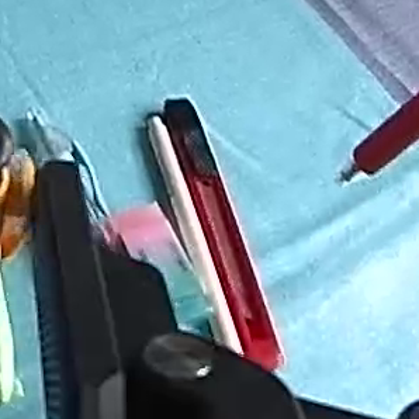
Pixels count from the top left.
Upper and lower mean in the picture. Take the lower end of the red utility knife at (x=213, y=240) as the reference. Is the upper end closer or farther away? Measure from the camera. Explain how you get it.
Ends: upper (x=162, y=103); lower (x=262, y=376)
Axis, lower to upper (right, down, forward): x=-0.32, y=-0.83, z=0.46
Result: farther away
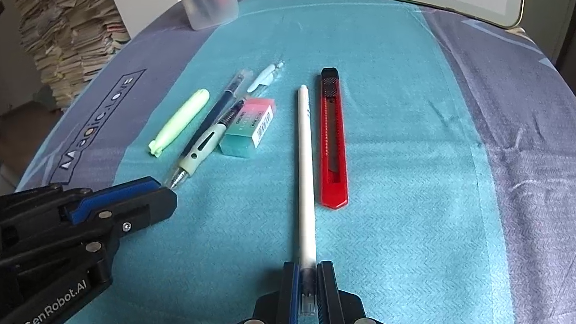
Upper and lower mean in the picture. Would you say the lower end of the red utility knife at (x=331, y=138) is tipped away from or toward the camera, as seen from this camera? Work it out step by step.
Ends: lower (x=334, y=209); upper (x=327, y=68)
Axis, upper to lower (right, down, forward): x=-0.06, y=0.79, z=-0.61
Result: toward the camera
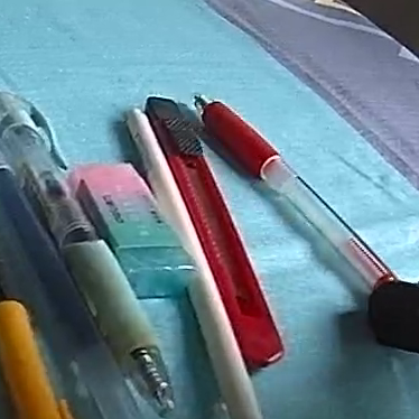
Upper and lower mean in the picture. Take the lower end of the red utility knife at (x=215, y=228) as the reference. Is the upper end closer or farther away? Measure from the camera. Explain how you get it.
Ends: upper (x=160, y=94); lower (x=264, y=366)
Axis, lower to upper (right, down, forward): x=-0.25, y=-0.65, z=0.71
Result: farther away
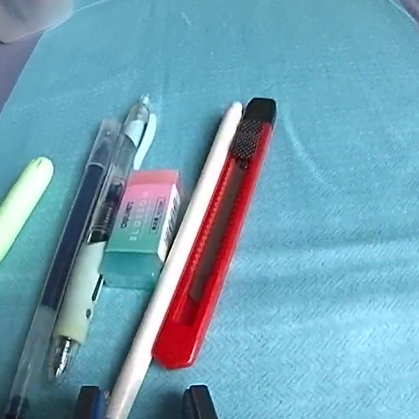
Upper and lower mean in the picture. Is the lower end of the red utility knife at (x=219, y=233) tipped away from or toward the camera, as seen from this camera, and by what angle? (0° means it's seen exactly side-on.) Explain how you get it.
Ends: lower (x=169, y=368); upper (x=264, y=97)
Axis, upper to lower (right, down, forward): x=-0.30, y=0.80, z=-0.53
Result: 33° toward the camera
